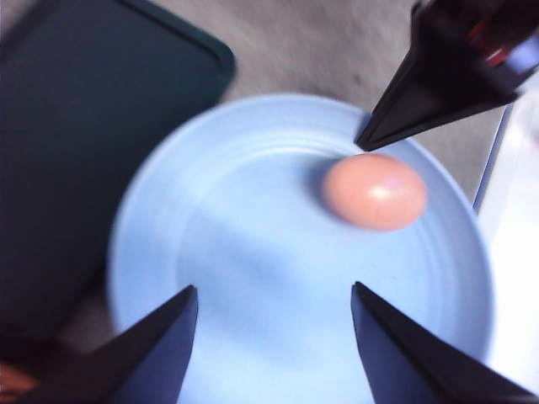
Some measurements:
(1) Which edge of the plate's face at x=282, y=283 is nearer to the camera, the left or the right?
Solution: The left edge.
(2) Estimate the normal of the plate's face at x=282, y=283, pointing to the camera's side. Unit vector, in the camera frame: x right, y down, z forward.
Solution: x=0.13, y=-0.33, z=-0.93
